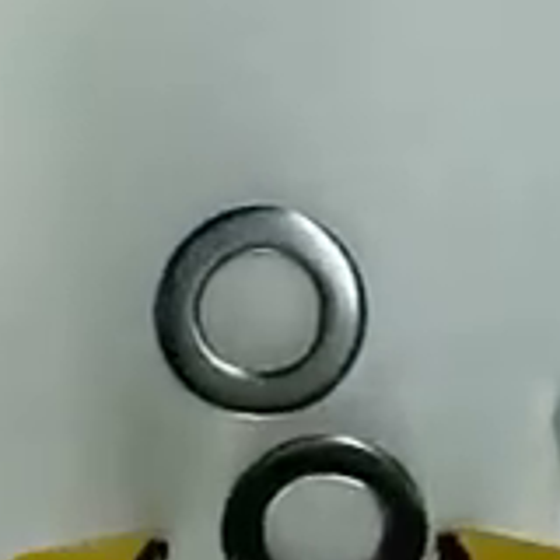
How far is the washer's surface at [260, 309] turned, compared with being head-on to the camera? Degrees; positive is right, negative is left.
-2
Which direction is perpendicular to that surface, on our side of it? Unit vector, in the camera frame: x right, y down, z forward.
(-0.02, -0.03, -1.00)
